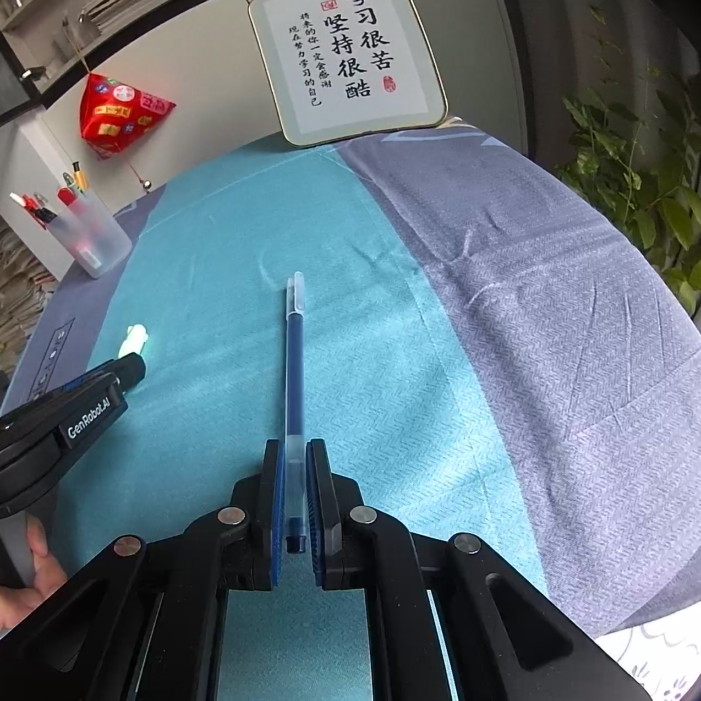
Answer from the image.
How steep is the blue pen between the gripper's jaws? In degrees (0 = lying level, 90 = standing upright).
2°
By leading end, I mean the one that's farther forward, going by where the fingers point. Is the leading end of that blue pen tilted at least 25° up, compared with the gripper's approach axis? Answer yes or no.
yes
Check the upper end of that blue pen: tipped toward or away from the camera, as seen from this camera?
away
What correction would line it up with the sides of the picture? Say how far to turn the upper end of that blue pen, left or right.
0°
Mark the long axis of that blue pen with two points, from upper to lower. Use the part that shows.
[294, 272] and [295, 553]
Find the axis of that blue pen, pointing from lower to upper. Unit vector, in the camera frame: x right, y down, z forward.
(-0.11, -0.77, 0.63)
